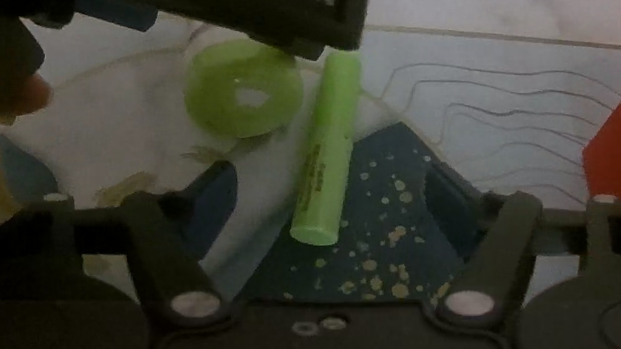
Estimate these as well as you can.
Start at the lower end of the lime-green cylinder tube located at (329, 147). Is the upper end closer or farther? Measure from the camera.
Farther.
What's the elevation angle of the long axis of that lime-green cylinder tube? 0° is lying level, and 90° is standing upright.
1 deg.
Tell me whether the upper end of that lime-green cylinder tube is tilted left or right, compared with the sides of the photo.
Right.
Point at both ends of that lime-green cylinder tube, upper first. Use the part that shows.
(346, 48) and (312, 245)
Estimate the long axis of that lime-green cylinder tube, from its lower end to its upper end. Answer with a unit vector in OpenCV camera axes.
x=0.17, y=-0.88, z=0.44
